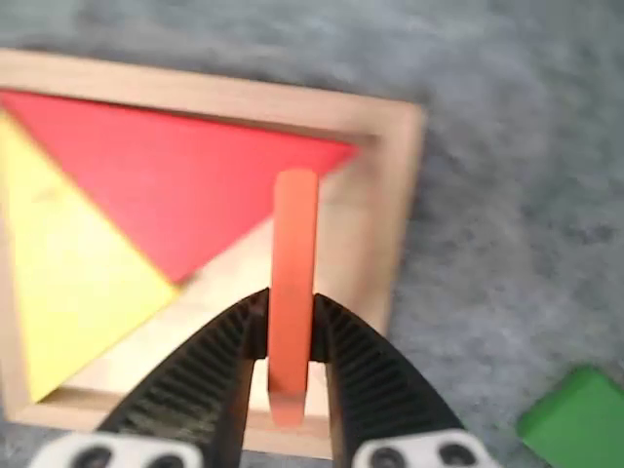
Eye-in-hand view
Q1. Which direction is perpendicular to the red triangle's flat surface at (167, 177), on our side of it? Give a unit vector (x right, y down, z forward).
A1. x=0.03, y=0.33, z=-0.95

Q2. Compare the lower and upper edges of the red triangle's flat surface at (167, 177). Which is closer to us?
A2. the upper edge

